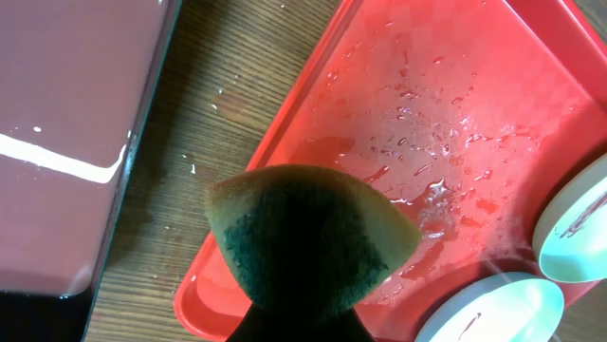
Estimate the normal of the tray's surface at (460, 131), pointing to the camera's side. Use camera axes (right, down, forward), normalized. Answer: (0.22, 0.49, -0.84)
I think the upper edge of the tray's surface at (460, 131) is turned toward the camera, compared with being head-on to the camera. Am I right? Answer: Yes.
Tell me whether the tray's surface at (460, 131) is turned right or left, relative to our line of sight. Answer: Right.
